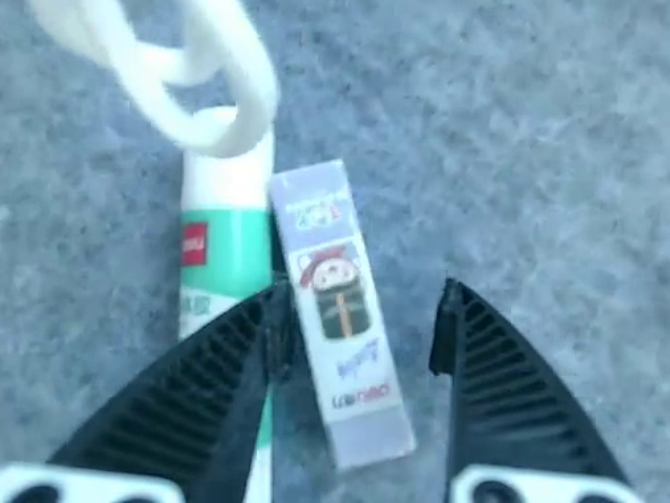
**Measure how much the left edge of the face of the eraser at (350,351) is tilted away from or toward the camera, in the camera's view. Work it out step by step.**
Normal (right, down, forward): [-0.08, -0.08, -0.99]
Result: 3 degrees away

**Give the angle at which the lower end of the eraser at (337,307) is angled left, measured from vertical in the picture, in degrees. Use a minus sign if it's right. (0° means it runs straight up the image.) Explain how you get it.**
Ends: lower (378,462); upper (301,168)
Result: -15

